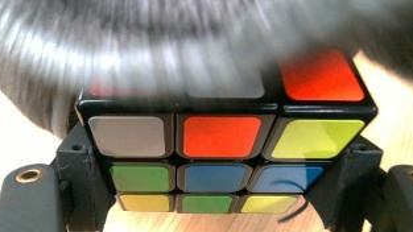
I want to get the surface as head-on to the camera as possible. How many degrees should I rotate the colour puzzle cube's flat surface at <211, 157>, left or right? turn it left by 4 deg
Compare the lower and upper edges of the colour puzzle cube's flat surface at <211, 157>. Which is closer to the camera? the upper edge
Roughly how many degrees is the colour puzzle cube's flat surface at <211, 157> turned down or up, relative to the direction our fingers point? down by 29 deg
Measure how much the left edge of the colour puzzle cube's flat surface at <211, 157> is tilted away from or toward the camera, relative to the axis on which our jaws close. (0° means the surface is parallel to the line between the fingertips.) away from the camera by 3 deg
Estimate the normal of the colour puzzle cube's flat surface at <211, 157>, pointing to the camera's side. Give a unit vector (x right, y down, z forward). (0.03, 0.72, -0.69)
